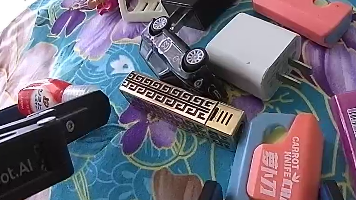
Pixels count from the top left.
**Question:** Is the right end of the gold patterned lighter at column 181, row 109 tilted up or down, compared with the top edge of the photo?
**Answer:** Down.

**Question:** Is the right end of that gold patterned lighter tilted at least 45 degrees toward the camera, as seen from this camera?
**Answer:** No.

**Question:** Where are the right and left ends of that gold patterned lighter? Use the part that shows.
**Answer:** column 241, row 134 and column 121, row 83

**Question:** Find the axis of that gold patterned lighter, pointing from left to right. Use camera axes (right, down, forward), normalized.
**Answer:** x=0.77, y=0.32, z=-0.56

